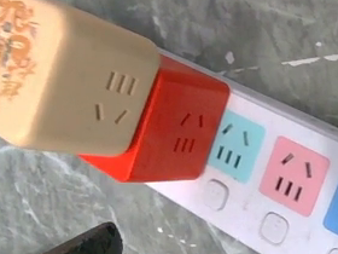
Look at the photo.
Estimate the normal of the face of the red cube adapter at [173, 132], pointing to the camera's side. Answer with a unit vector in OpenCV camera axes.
[0.71, 0.37, -0.60]
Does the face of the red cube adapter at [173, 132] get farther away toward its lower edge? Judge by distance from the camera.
yes
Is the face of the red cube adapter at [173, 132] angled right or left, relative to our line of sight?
right
